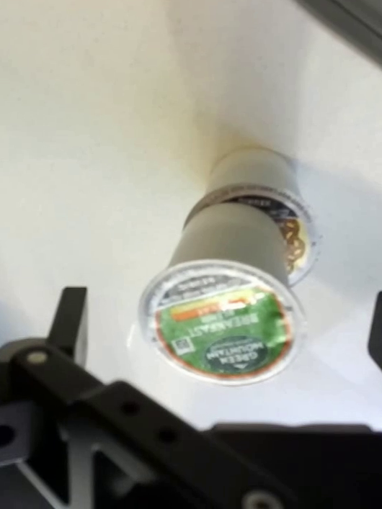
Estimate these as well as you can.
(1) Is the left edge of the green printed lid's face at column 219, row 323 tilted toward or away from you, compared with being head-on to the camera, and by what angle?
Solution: away by 6 degrees
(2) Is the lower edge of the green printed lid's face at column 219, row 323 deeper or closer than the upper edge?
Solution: deeper
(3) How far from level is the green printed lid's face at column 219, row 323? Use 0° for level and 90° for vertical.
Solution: 4 degrees
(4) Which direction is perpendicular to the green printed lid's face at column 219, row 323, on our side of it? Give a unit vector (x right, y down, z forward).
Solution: x=-0.12, y=0.54, z=-0.84
